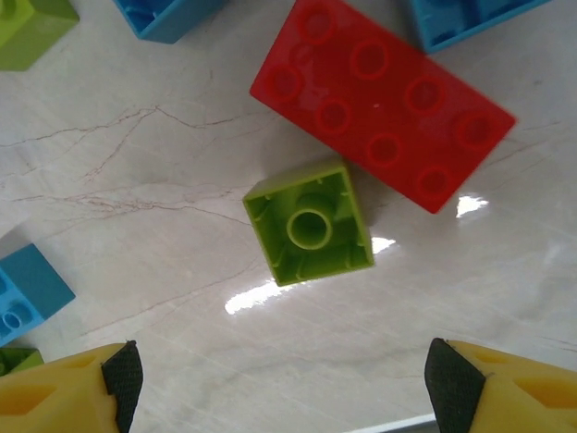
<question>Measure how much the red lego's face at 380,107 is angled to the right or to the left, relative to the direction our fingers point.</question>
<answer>12° to the left</answer>
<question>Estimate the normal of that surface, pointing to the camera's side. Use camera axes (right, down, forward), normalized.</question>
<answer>[-0.19, 0.33, -0.92]</answer>
